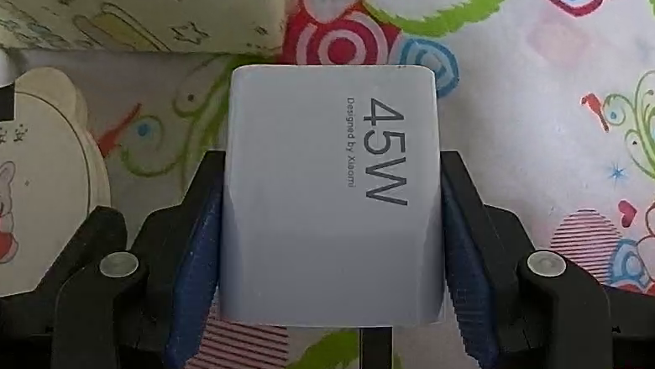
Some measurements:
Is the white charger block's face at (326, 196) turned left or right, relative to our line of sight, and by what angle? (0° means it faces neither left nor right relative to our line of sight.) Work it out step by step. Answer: Normal (right, down, forward): (-0.06, -0.16, -0.99)
Result: 3° left
